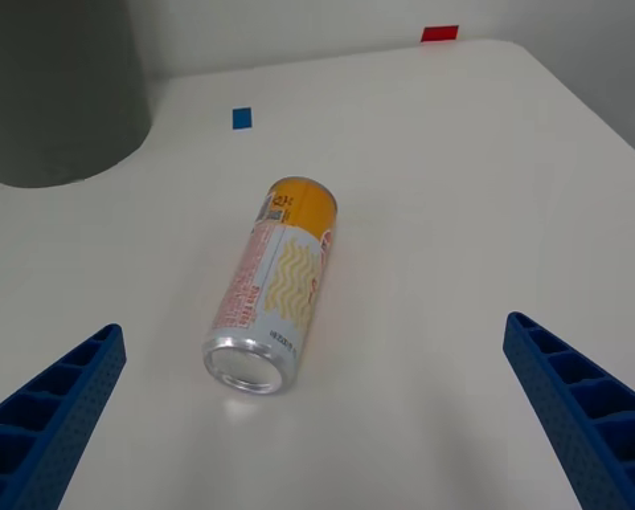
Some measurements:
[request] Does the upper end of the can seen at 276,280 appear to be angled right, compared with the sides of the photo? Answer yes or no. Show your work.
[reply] Ends: upper 307,178; lower 243,390
Result: yes
